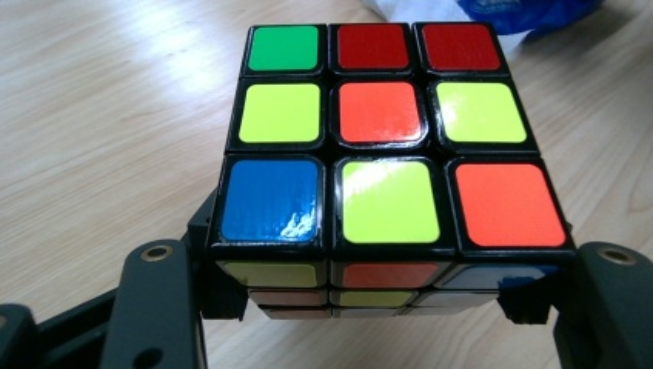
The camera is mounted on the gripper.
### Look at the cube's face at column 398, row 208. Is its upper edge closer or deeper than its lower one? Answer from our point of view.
deeper

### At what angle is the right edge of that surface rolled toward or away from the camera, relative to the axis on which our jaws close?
1° toward

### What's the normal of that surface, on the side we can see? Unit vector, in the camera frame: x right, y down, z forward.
[-0.02, -0.48, -0.88]

